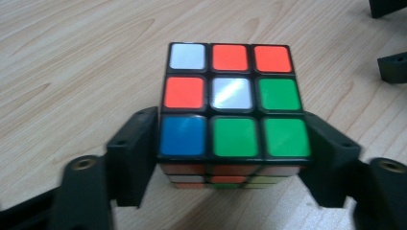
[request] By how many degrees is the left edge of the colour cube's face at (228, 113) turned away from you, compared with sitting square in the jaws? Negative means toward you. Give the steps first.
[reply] Normal (right, down, forward): [0.03, -0.42, -0.91]
Line between the fingertips: [1.00, 0.00, 0.00]
Result: -2
